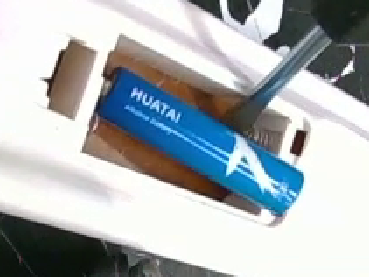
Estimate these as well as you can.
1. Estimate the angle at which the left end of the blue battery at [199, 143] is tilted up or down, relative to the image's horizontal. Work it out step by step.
Ends: left [104, 90]; right [296, 198]
Result: Up by 29°.
